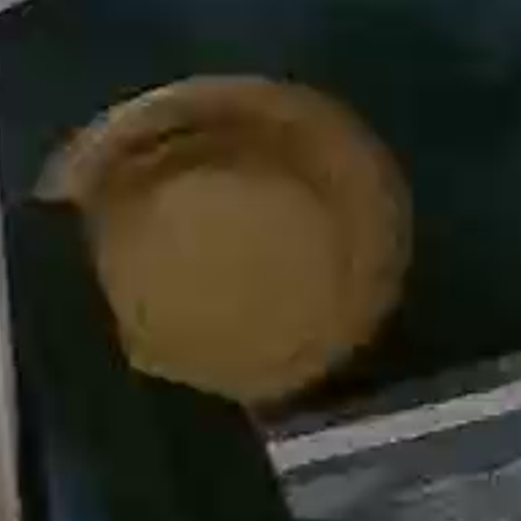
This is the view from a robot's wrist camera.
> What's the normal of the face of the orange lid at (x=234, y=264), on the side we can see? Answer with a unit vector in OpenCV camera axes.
[-0.03, 0.02, -1.00]
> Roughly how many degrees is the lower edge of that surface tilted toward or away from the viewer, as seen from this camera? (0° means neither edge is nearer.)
1° away
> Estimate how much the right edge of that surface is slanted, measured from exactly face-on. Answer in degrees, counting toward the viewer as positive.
3
